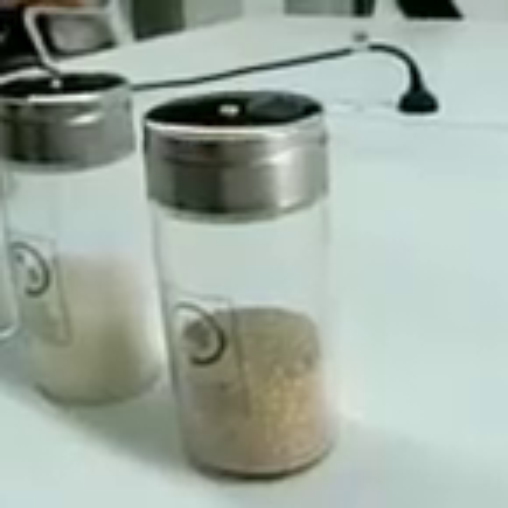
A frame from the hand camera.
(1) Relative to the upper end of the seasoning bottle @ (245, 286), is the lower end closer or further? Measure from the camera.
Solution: Further.
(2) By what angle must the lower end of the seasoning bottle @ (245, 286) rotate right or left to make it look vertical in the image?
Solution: Turn it 5 degrees left.
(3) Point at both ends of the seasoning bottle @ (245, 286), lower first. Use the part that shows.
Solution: (266, 475) and (229, 95)
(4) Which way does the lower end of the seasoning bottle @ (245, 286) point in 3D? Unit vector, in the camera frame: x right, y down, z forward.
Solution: (0.07, 0.89, 0.45)
